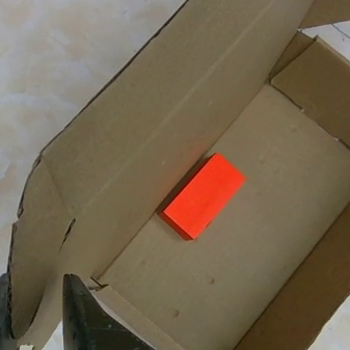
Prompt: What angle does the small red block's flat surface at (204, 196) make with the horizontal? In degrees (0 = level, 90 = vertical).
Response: 9 degrees

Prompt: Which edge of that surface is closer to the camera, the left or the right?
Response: the left edge

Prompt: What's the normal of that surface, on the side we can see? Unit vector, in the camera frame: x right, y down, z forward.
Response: x=0.40, y=-0.16, z=-0.90

